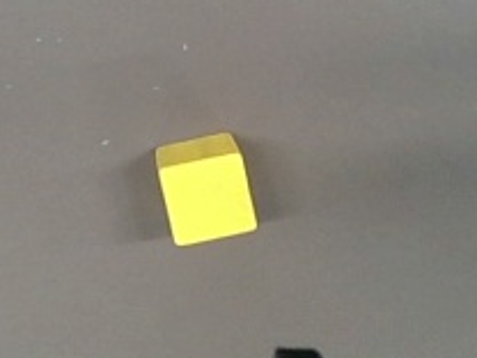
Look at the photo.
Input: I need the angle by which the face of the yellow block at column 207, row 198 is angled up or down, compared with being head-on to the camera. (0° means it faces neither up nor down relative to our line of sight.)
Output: Down by 18°.
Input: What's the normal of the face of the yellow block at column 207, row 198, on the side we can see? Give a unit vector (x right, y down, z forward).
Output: [0.13, 0.29, -0.95]
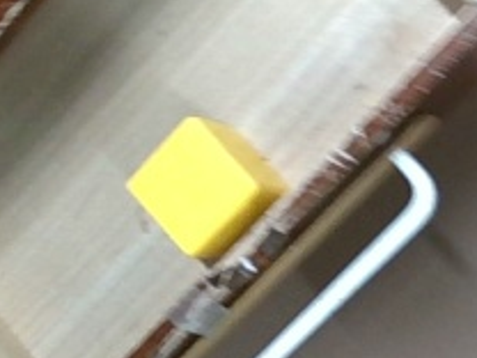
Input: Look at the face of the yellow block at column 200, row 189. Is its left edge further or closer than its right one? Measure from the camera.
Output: Further.
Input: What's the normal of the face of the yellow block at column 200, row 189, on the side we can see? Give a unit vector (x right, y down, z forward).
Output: [-0.39, -0.07, -0.92]
